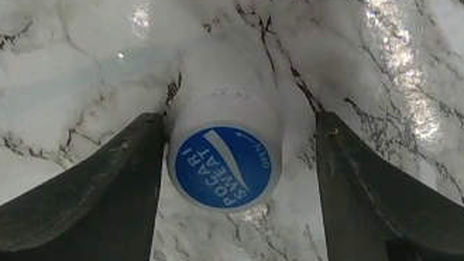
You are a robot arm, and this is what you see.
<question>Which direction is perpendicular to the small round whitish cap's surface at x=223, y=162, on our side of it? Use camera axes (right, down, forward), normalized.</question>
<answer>(-0.03, 0.52, -0.85)</answer>
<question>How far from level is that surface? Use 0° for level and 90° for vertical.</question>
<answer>3 degrees</answer>
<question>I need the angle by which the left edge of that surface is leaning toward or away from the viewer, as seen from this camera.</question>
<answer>Away from the viewer by 3 degrees</answer>
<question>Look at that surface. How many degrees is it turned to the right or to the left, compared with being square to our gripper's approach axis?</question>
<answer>To the right by 1 degree</answer>
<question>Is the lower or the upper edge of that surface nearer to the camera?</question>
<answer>The upper edge</answer>
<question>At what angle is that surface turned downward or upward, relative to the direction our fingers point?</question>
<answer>Upward by 27 degrees</answer>
